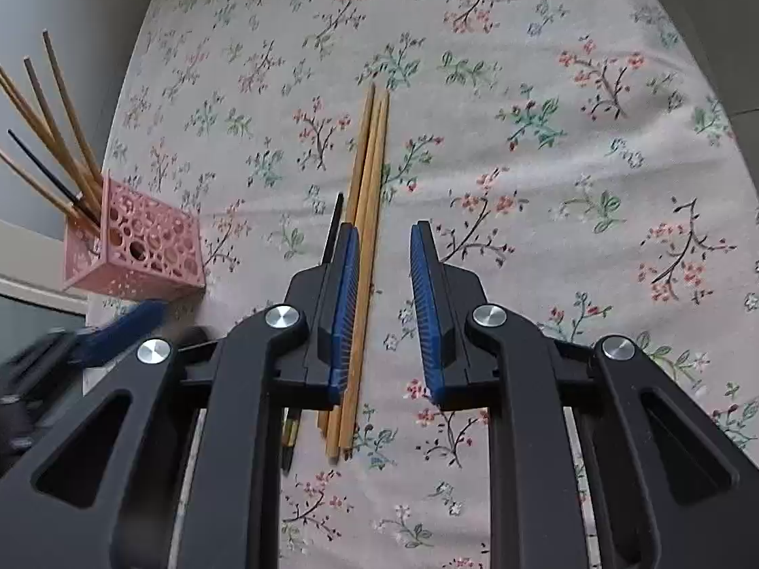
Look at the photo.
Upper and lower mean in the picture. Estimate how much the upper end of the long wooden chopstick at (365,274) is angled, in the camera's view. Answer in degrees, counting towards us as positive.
-4
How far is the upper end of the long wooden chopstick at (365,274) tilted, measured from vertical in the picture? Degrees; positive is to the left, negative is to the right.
-6
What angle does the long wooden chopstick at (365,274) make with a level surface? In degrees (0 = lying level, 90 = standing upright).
0°
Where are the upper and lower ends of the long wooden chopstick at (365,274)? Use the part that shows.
(385,91) and (346,455)
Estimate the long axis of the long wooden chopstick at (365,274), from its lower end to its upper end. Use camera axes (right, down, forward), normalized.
x=0.10, y=-0.99, z=0.04
